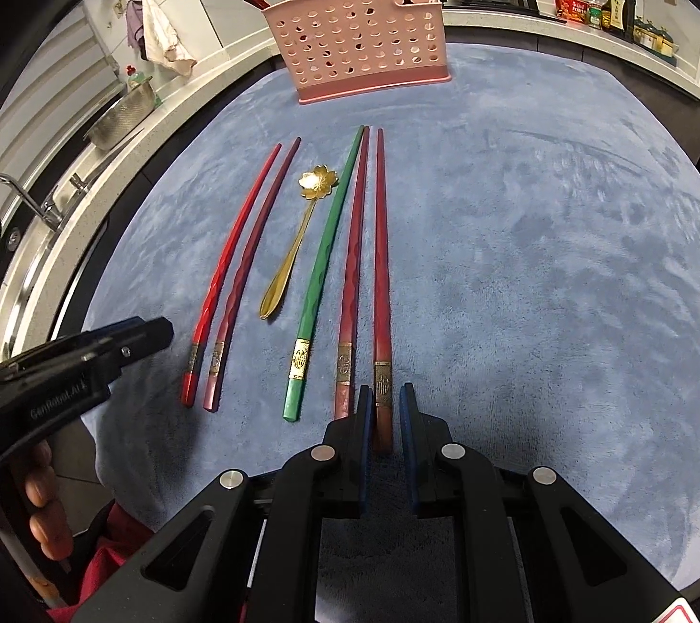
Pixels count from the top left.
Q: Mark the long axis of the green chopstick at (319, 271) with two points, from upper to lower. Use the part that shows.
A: (363, 125) and (289, 421)
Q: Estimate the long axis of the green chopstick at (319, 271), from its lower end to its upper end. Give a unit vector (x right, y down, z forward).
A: [0.15, -0.89, 0.43]
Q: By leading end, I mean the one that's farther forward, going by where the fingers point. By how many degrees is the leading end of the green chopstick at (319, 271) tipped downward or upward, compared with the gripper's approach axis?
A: 51 degrees up
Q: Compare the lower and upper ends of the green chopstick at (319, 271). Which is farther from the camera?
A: upper
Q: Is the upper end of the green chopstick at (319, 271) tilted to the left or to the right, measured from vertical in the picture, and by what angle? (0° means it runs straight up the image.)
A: 14 degrees right
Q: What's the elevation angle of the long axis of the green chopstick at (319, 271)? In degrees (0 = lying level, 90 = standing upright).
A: 1 degree
